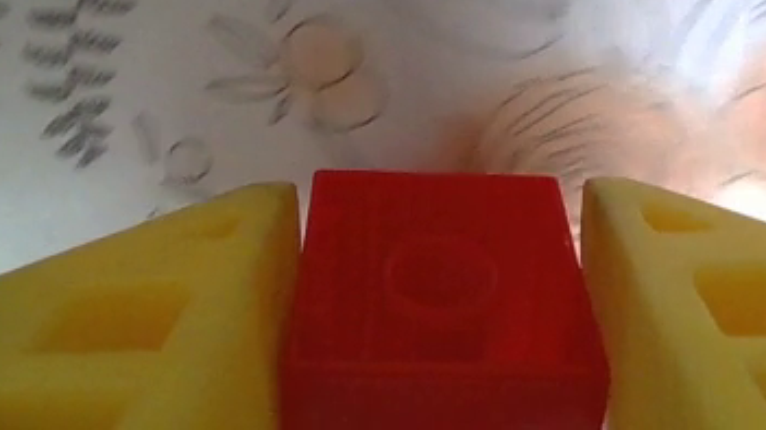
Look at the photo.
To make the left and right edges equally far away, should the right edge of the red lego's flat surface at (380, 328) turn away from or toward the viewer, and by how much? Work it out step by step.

Normal (right, down, forward): [0.04, -0.68, -0.73]
Result: turn it toward the viewer by 3 degrees

